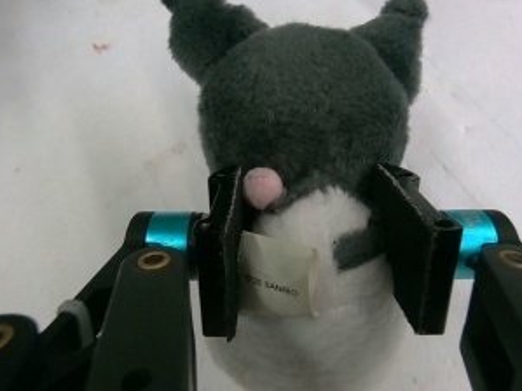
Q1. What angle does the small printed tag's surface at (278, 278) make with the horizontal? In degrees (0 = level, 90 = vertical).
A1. 37°

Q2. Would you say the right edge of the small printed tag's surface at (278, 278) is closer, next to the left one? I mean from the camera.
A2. yes

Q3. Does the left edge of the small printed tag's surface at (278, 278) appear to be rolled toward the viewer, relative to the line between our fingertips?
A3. no

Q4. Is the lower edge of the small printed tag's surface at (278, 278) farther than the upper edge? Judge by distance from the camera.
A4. yes

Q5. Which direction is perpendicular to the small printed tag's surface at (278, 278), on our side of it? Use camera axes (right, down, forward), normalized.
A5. x=-0.42, y=0.20, z=-0.89

